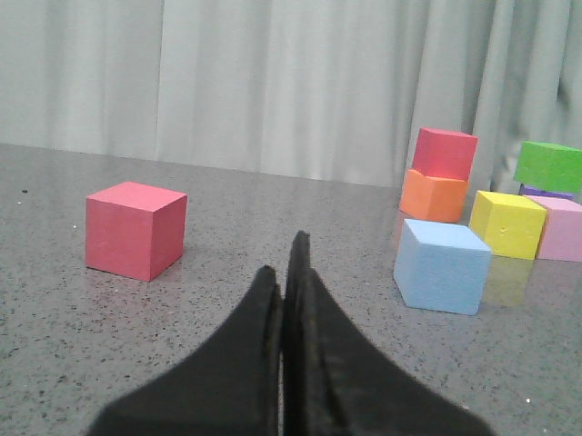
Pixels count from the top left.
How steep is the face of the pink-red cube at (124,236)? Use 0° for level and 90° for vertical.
89 deg
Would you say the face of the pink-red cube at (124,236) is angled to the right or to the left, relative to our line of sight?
left
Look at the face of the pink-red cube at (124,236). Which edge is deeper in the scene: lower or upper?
lower
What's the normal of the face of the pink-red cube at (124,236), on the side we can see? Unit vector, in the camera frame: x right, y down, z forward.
(-0.23, 0.27, -0.94)
